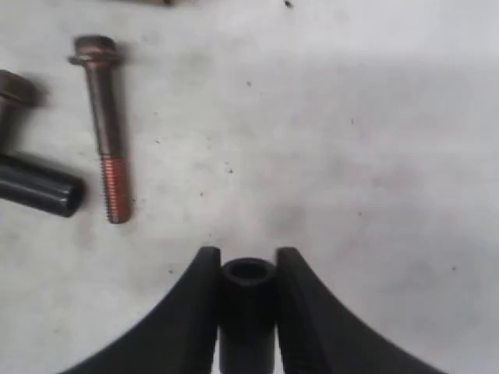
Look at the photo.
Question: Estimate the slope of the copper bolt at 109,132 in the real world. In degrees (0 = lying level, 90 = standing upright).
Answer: 5 degrees

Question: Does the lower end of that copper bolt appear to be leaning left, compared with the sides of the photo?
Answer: No

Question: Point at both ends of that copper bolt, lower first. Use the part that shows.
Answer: 122,223 and 95,35

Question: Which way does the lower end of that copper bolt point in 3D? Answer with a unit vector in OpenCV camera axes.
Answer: x=0.07, y=0.97, z=0.24

